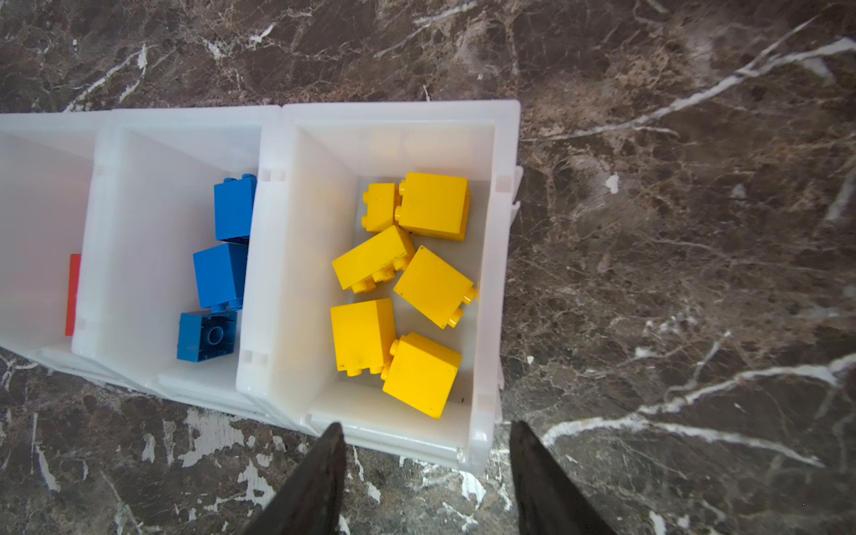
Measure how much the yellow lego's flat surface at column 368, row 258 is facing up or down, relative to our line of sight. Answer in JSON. {"direction": "up", "degrees": 4}
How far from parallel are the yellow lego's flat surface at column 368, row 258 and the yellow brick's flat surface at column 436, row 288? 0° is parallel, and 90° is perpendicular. 0°
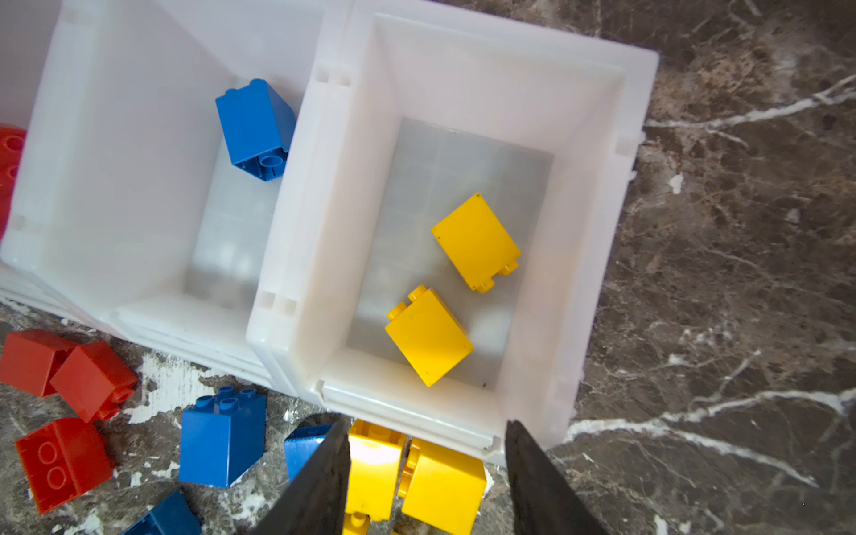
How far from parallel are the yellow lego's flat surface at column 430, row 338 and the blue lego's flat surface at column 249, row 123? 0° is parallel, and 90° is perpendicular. 1°
